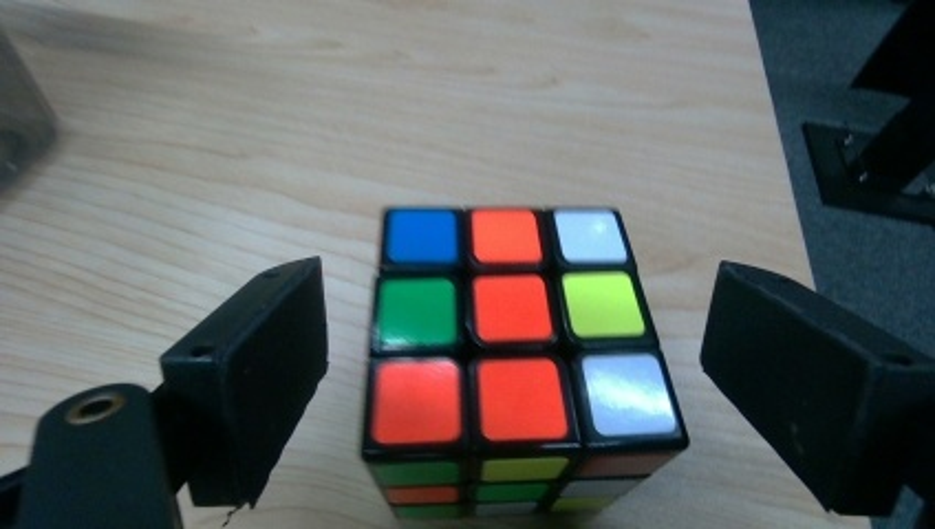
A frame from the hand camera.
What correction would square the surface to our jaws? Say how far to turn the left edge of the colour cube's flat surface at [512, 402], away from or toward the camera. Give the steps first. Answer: Normal (right, down, forward): (0.02, -0.59, -0.81)
Line between the fingertips: (1.00, 0.01, 0.01)
Result: 0 deg
